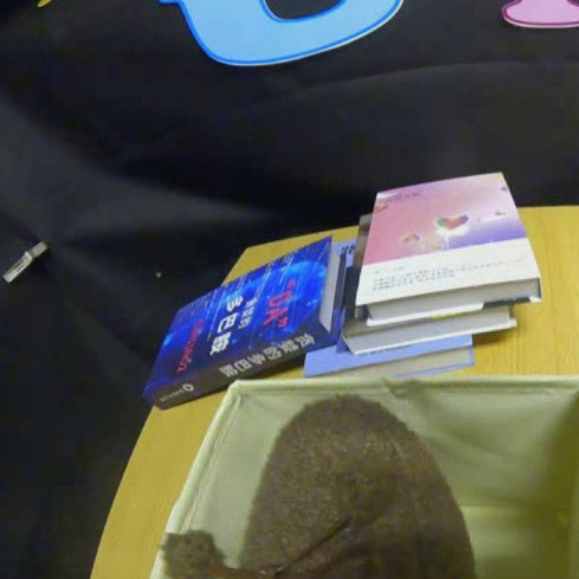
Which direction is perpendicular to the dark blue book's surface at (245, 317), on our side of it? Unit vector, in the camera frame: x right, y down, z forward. [-0.49, -0.72, -0.50]
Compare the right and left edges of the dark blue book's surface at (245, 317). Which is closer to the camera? right
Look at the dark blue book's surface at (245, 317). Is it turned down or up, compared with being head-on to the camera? up
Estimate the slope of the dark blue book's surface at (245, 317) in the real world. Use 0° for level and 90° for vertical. 4 deg
